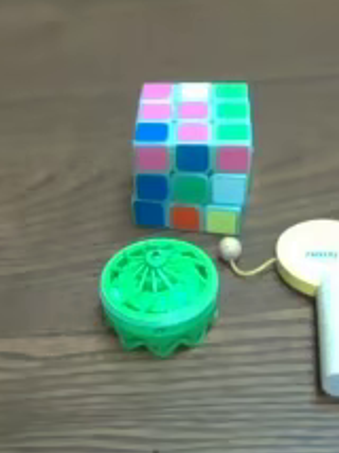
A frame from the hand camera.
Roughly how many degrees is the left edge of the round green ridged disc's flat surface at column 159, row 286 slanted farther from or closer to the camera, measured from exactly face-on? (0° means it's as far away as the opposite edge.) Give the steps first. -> Normal (right, down, forward): [-0.06, -0.70, -0.72]
Result: Farther by 5°
